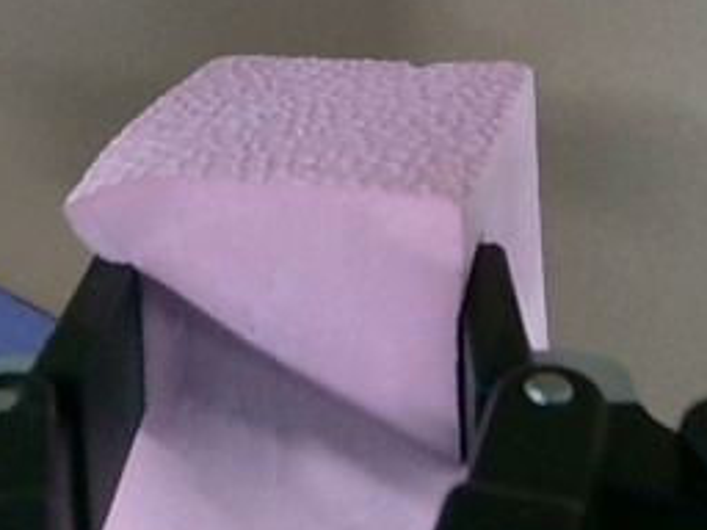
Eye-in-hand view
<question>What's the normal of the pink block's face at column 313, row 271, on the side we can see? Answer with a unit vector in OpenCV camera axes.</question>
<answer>x=-0.28, y=0.37, z=-0.89</answer>
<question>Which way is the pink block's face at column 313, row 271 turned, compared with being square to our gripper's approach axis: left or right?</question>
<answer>Left</answer>
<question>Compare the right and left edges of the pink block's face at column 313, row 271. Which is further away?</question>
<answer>Left</answer>
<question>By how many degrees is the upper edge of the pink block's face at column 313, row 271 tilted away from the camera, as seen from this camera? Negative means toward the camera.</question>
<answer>-23</answer>
